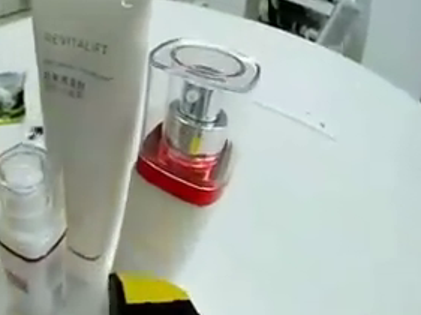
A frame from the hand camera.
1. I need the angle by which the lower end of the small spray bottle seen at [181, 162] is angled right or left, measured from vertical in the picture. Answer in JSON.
{"direction": "left", "degrees": 16}
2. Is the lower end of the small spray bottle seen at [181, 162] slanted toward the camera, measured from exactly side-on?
No
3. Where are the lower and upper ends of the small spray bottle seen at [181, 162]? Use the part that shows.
[139, 278] and [205, 42]
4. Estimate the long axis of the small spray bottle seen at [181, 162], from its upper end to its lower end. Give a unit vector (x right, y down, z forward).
(-0.28, 0.87, 0.41)
